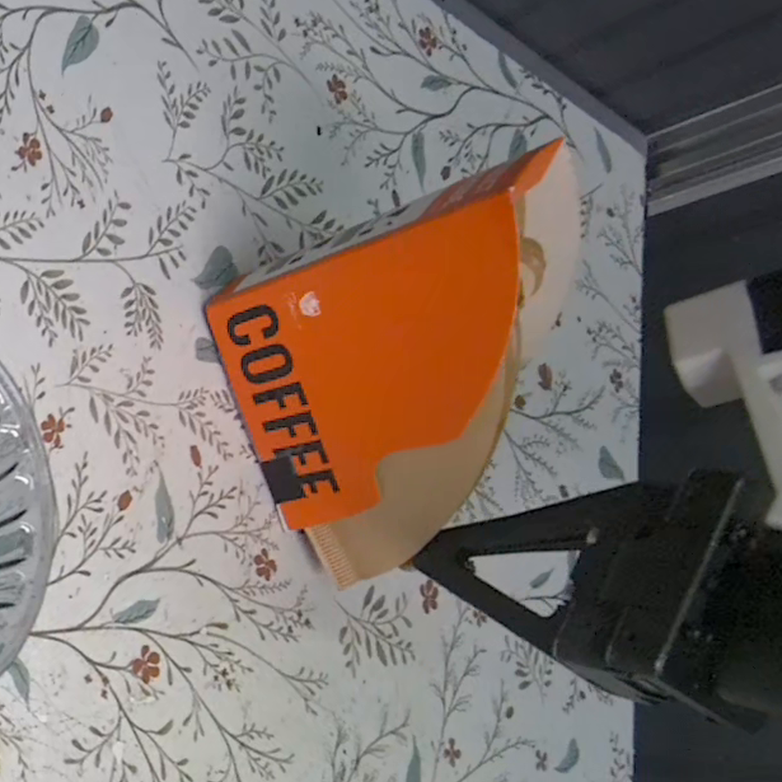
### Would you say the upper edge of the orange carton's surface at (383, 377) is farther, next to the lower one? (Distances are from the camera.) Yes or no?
no

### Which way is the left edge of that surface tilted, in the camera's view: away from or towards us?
away

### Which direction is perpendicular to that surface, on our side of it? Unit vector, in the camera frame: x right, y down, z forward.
[-0.36, 0.27, -0.89]

